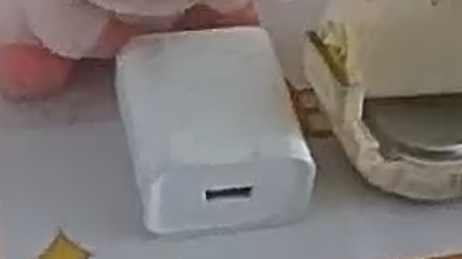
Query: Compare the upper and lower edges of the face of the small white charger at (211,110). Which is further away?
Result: upper
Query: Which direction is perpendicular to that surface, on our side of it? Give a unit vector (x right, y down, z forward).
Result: [0.02, -0.61, -0.79]
